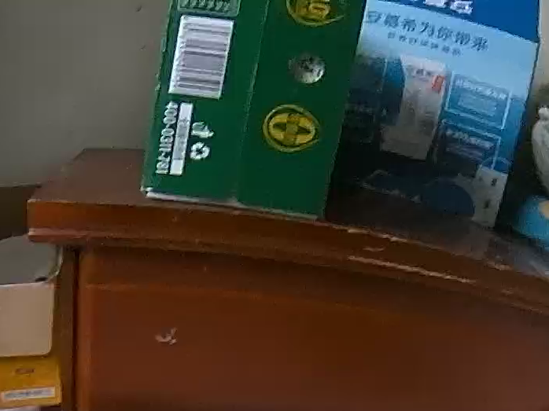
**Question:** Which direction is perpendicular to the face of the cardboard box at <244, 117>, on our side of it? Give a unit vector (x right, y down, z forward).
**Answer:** (0.11, 0.17, -0.98)

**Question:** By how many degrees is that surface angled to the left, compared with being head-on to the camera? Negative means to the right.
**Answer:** -4

